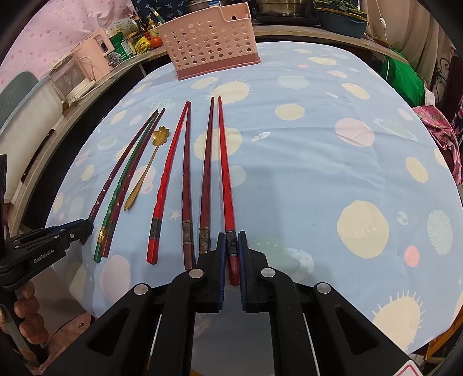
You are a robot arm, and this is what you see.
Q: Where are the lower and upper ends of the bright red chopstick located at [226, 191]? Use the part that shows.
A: [235, 286] and [219, 96]
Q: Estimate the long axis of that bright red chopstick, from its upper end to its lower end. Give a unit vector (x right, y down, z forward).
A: [0.09, 0.82, -0.57]
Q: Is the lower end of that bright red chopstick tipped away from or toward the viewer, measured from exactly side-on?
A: Toward the viewer
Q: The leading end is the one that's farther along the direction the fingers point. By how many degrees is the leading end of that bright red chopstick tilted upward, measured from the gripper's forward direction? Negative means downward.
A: 43
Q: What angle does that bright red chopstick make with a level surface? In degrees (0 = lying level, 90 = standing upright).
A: 1 degree
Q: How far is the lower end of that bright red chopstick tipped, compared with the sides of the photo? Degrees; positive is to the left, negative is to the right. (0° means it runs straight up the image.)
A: -5
